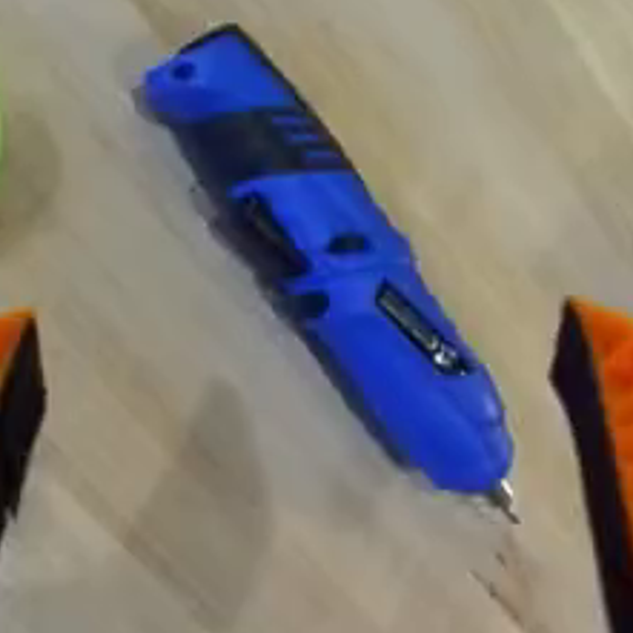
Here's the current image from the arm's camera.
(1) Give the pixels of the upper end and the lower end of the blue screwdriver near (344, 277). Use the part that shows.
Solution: (181, 45) and (513, 517)
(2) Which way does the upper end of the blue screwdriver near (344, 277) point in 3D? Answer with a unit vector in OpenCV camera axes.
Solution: [-0.56, -0.78, -0.27]
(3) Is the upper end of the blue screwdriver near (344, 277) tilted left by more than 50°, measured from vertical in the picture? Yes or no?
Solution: No.
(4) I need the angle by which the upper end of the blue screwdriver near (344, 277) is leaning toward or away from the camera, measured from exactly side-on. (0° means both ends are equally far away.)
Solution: Toward by 16°.
